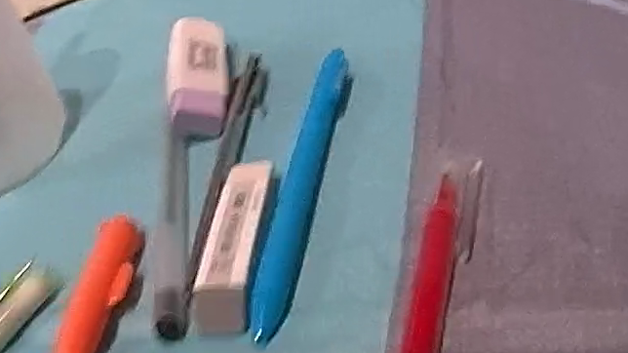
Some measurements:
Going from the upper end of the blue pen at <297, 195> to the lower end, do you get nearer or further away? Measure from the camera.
nearer
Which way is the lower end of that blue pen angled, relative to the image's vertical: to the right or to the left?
left
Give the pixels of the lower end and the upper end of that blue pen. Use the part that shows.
<260, 344> and <340, 49>
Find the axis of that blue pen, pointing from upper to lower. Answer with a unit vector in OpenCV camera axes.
[-0.17, 0.68, -0.71]
